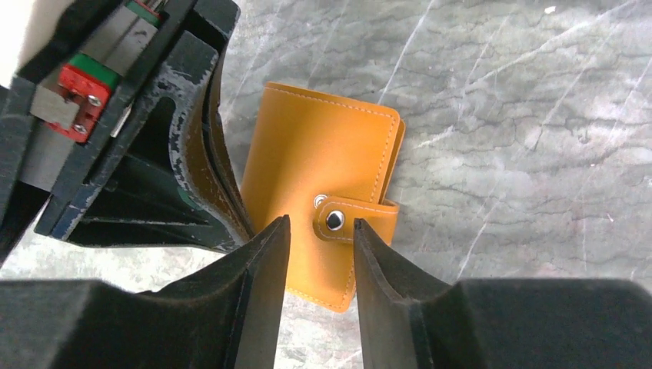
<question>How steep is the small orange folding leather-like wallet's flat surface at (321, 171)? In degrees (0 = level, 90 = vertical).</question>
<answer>2°</answer>
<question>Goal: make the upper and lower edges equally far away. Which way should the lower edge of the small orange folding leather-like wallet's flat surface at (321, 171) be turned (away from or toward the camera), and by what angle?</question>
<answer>turn it toward the camera by 1°</answer>
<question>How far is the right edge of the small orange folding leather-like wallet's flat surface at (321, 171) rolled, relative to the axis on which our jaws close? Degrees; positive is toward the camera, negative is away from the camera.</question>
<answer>17</answer>
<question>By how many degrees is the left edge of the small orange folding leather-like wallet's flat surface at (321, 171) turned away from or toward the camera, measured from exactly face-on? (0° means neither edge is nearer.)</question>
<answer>away by 19°</answer>
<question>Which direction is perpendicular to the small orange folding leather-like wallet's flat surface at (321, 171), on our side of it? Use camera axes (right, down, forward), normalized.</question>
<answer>(-0.32, 0.06, -0.95)</answer>
